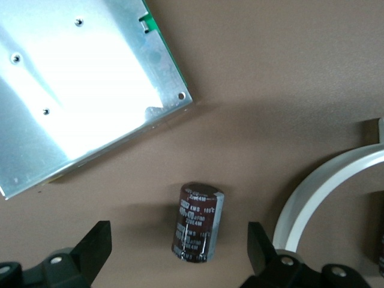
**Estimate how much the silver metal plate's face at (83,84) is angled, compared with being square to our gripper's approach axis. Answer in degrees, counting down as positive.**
2

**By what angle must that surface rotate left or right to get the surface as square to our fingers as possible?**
Turn it right by 1 degree

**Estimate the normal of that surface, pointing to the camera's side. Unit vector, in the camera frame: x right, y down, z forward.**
[-0.03, 0.11, -0.99]

